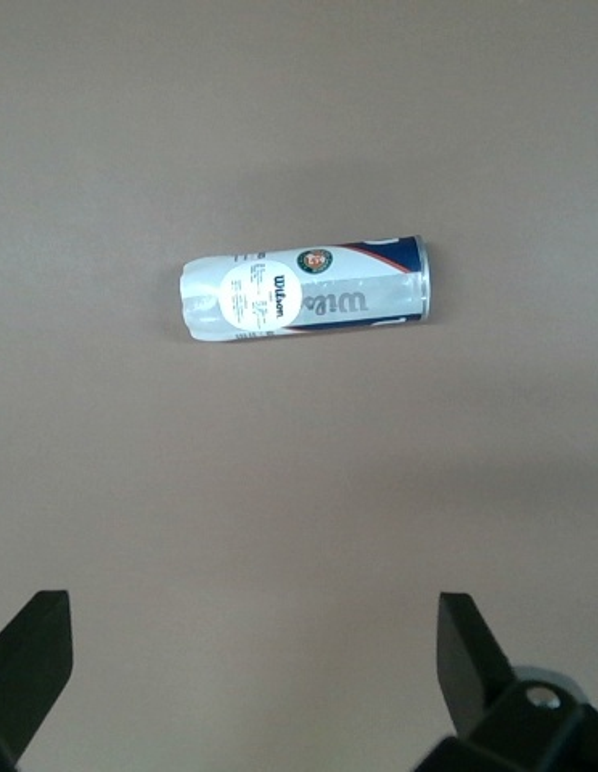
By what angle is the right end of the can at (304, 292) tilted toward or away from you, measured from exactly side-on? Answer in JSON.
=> {"direction": "toward", "degrees": 1}
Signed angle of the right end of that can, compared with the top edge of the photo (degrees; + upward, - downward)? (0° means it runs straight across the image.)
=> 7
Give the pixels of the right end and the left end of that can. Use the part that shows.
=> (428, 277) and (182, 308)
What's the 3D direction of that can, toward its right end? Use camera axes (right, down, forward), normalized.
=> x=0.99, y=-0.11, z=-0.05
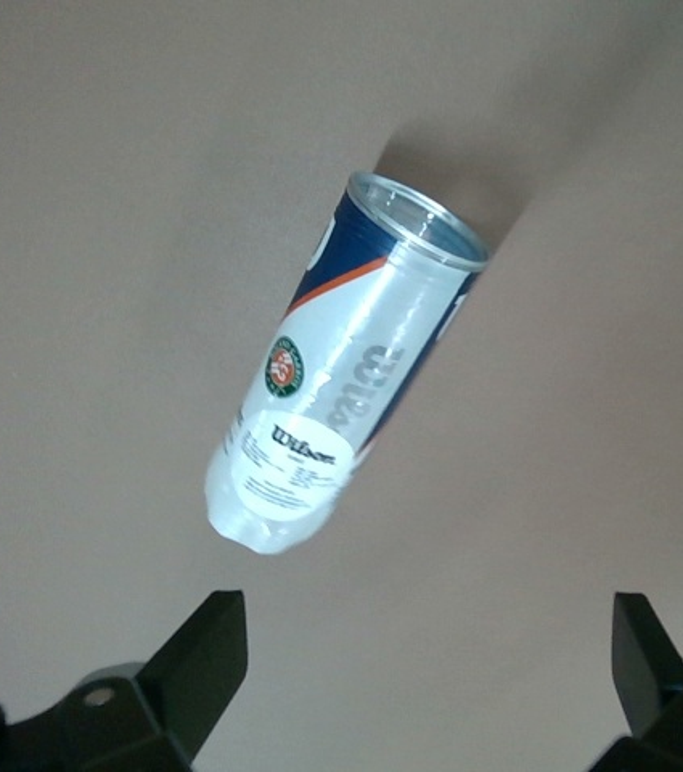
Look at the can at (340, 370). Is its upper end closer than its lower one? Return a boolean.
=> true
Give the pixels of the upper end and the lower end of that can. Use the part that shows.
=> (427, 197) and (250, 549)
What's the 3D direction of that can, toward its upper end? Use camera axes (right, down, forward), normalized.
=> x=0.39, y=-0.77, z=-0.51
